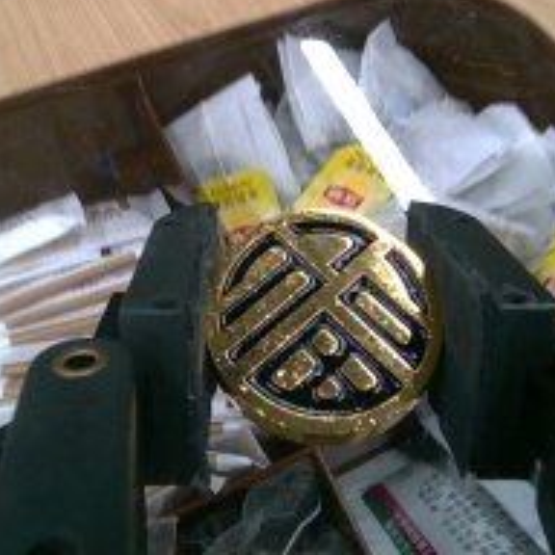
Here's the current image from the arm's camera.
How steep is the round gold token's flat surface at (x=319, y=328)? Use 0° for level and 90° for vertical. 4 degrees
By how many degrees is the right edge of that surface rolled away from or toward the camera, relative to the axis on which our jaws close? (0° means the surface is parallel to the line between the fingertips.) 4 degrees toward
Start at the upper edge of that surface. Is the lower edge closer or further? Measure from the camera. closer
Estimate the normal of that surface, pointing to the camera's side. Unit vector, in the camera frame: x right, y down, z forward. [-0.03, -0.46, -0.89]
